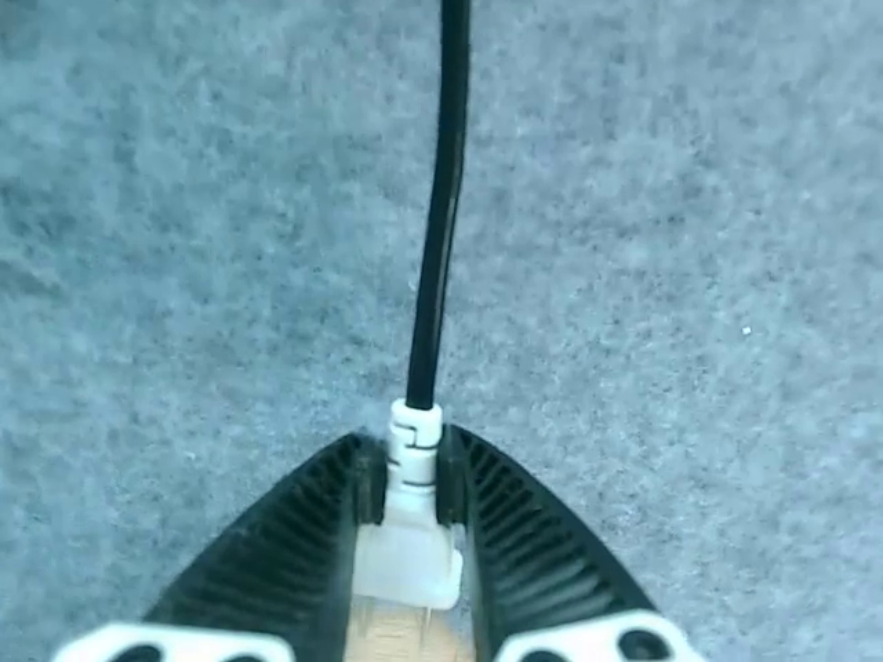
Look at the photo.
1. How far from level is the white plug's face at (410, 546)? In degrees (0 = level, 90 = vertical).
8 degrees
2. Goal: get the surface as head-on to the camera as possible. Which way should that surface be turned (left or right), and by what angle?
turn it 4 degrees right
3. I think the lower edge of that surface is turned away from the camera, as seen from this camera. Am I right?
yes
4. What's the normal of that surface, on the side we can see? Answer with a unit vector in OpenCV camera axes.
x=-0.01, y=0.30, z=-0.95
